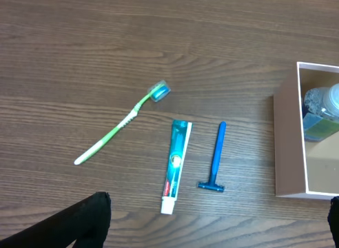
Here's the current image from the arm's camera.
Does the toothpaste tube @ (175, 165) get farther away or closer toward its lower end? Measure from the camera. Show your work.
Ends: lower (166, 213); upper (182, 120)
Axis, upper to lower (right, down, forward): [-0.17, 0.89, -0.43]
Result: Closer

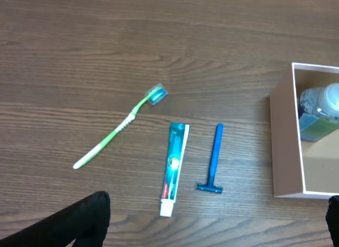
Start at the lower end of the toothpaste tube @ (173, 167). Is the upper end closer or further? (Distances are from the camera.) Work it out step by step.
Ends: upper (180, 123); lower (166, 216)
Axis, lower to upper (right, down, forward): [0.16, -0.93, 0.33]
Result: Further

